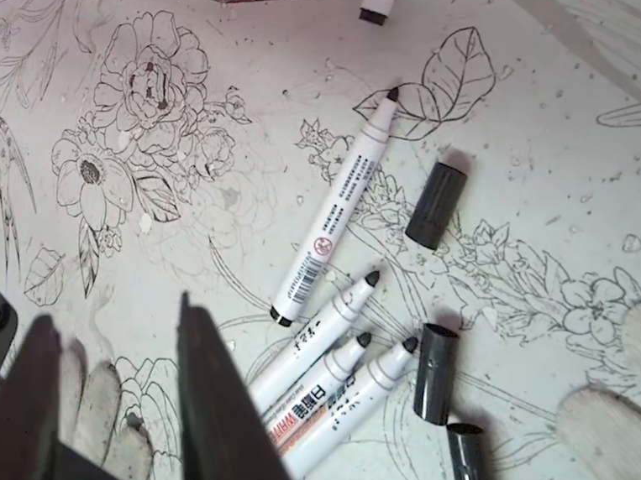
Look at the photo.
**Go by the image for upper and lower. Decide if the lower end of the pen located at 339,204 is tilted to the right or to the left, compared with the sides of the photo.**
To the left.

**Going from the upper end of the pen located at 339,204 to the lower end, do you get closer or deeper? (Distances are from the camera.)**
Deeper.

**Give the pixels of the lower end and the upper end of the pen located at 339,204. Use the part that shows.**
279,323 and 397,88

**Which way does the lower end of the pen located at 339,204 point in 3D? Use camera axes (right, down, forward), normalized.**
[-0.47, 0.83, 0.31]

